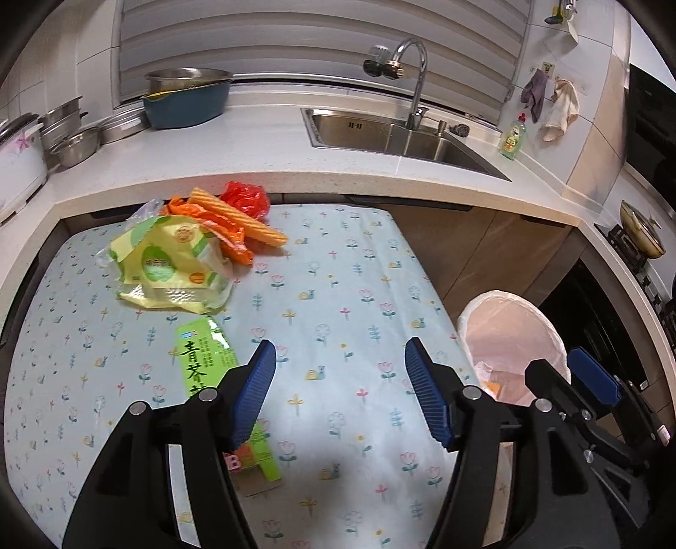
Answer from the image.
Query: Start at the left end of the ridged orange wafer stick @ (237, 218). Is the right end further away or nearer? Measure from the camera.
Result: further away
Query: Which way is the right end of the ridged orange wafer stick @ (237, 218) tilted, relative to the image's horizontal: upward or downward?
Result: down
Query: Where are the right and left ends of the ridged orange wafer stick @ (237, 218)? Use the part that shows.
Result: (283, 246) and (191, 190)
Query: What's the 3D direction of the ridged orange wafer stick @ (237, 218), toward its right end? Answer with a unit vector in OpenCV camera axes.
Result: x=0.67, y=0.42, z=0.61
